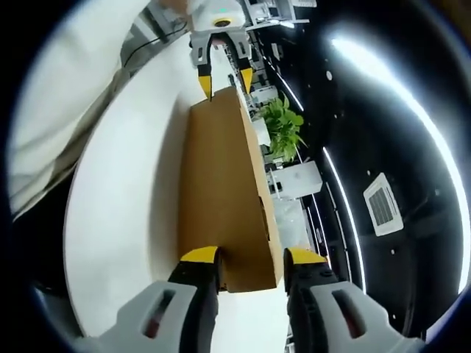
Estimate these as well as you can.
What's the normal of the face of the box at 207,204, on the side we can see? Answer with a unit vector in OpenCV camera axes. [-0.43, -0.43, -0.79]
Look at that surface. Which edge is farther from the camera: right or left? the left edge
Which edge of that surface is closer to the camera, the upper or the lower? the lower edge
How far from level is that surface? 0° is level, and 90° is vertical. 86°
